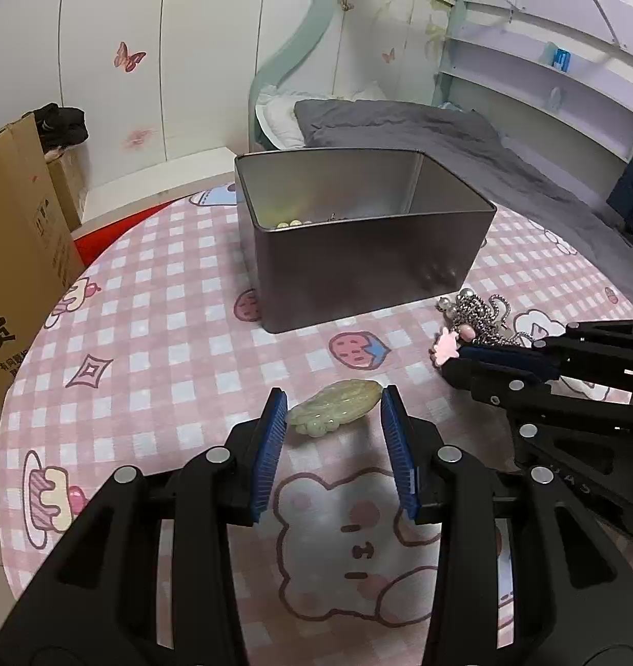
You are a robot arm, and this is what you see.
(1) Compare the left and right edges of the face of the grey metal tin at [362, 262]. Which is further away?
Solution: right
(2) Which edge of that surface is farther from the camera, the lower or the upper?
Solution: lower
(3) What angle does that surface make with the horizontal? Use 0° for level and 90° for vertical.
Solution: 90 degrees
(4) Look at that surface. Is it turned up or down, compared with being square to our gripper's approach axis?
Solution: down
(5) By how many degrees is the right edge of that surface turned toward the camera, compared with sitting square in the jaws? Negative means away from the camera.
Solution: -21
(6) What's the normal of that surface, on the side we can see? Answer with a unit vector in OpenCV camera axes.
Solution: x=0.32, y=0.76, z=-0.57
